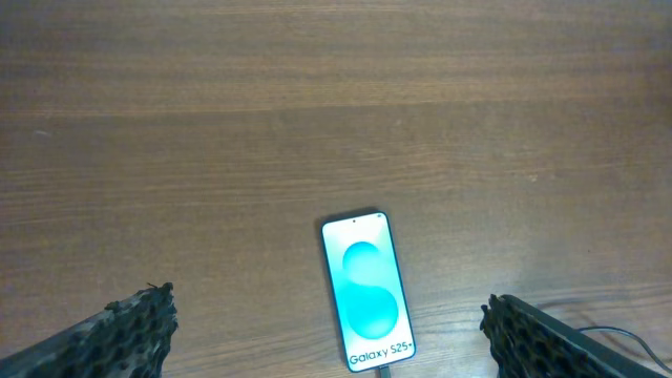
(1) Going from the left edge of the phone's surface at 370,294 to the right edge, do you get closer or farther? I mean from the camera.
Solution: Farther.
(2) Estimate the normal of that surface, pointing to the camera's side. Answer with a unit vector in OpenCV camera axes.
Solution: [0.14, -0.15, -0.98]
